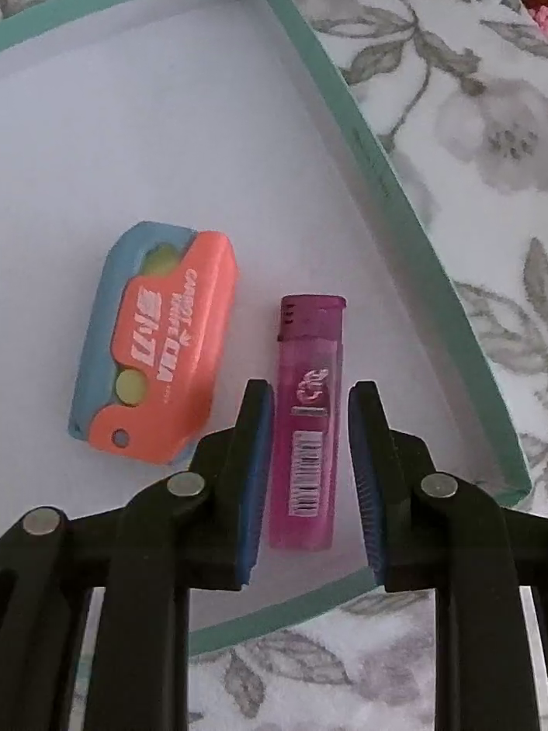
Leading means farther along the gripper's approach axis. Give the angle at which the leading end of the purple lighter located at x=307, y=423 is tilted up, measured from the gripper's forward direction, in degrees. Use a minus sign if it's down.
59

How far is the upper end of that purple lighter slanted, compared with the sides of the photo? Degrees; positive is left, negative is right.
-2

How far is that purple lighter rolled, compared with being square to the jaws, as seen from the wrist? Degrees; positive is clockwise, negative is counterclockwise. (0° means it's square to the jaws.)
2

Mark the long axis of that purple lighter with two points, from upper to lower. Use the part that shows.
x=312, y=294 and x=302, y=550

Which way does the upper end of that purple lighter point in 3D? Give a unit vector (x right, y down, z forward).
x=0.05, y=-1.00, z=0.08

